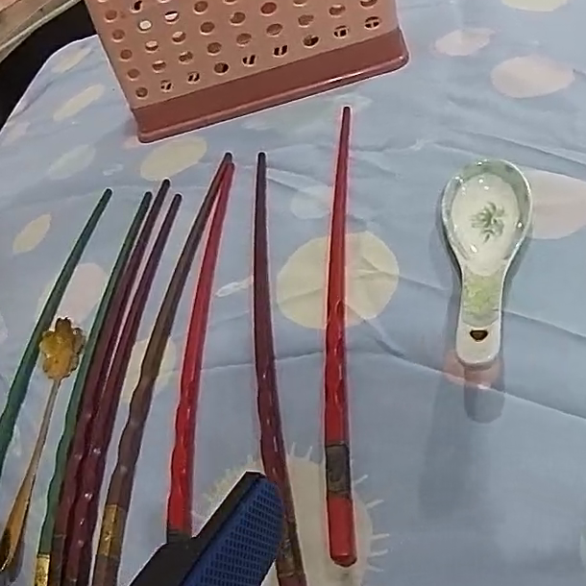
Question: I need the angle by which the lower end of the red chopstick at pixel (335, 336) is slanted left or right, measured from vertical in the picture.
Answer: 1 degree left

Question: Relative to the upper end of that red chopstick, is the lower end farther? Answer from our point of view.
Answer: no

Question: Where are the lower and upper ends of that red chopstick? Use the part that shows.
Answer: (342, 566) and (347, 107)

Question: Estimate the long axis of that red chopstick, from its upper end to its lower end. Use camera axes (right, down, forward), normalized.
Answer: x=-0.07, y=0.74, z=-0.67

